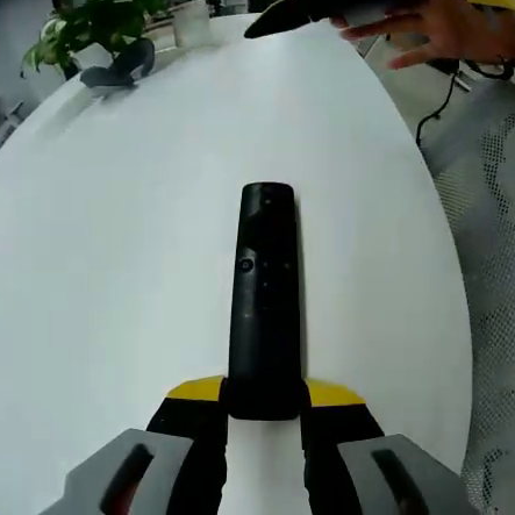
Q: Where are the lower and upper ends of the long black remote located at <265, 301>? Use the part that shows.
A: <265, 419> and <266, 182>
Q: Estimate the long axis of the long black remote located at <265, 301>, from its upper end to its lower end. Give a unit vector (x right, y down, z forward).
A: (-0.02, 0.90, -0.44)
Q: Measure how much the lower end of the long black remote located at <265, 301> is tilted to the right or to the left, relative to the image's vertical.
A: 0 degrees.
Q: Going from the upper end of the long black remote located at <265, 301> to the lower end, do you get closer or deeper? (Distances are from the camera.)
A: Closer.
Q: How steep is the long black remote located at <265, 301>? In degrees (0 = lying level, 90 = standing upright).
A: 0 degrees.
